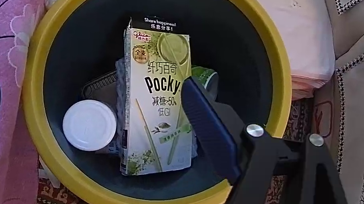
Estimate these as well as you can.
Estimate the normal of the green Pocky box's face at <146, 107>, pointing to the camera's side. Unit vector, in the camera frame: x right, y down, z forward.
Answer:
(0.55, -0.08, -0.83)
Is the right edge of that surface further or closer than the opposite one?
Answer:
further
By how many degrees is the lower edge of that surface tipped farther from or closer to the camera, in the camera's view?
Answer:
closer by 3 degrees
